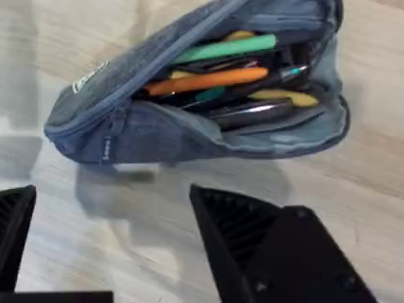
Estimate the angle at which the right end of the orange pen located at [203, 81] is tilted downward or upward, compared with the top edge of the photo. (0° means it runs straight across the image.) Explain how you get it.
Ends: right [268, 72]; left [145, 90]
Result: Up by 8°
